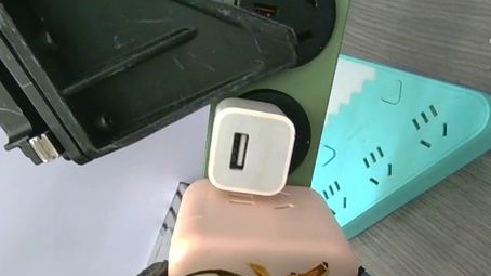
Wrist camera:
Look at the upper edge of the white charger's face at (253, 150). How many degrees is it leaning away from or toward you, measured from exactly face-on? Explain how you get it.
Normal (right, down, forward): [-0.03, 0.18, -0.98]
Result: 12 degrees toward
